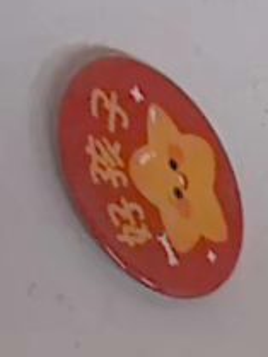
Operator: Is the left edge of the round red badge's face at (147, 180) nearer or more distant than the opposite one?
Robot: nearer
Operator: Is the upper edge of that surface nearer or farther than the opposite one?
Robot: farther
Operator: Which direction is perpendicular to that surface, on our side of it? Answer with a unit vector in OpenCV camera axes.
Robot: x=0.57, y=-0.38, z=-0.73
